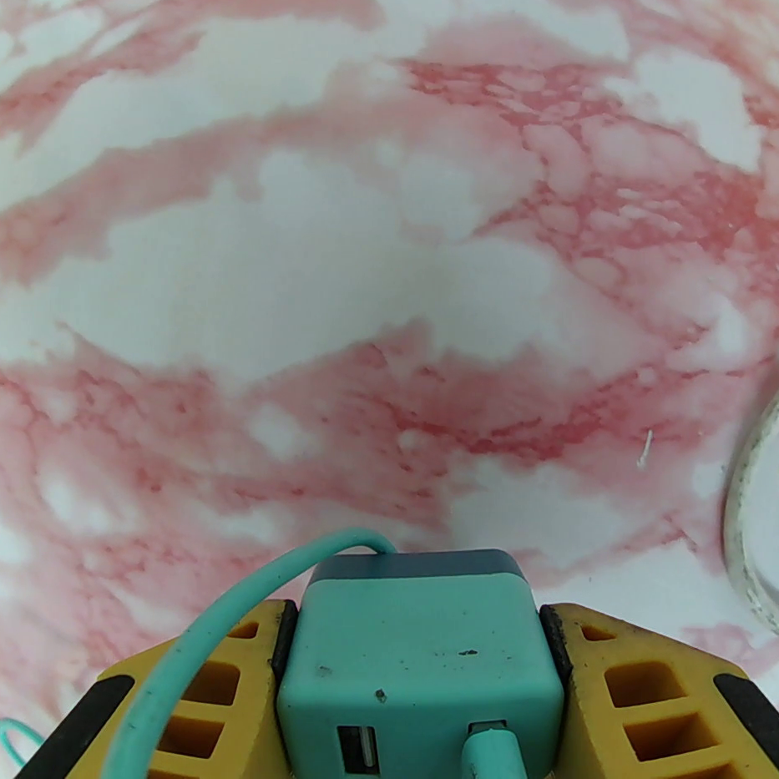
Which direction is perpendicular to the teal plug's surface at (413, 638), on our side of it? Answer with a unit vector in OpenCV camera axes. (-0.05, -0.94, -0.35)
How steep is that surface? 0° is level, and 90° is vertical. 65°
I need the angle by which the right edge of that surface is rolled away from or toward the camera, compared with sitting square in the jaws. toward the camera by 3°
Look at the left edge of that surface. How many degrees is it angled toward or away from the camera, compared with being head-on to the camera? away from the camera by 3°
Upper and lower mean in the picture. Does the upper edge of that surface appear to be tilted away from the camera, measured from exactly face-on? yes
